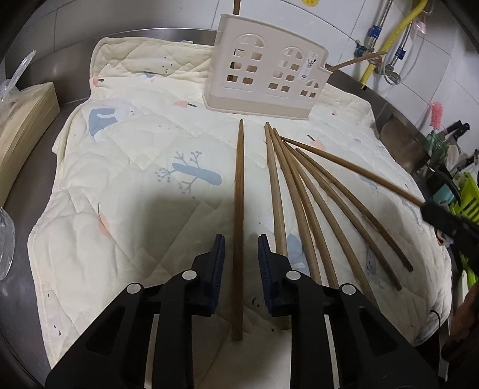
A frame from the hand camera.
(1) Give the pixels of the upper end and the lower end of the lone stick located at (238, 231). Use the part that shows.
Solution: (240, 119) and (236, 340)
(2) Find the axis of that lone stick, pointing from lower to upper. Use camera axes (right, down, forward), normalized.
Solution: [0.01, -0.79, 0.62]
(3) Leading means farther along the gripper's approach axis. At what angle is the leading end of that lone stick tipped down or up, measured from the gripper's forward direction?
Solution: Up by 36 degrees.
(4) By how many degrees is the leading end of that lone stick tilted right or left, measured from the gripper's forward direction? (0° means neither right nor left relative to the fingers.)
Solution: Right by 1 degree.
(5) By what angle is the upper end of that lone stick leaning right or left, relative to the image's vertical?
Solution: Right by 1 degree.
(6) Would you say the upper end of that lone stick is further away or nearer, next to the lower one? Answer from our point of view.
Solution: Further away.
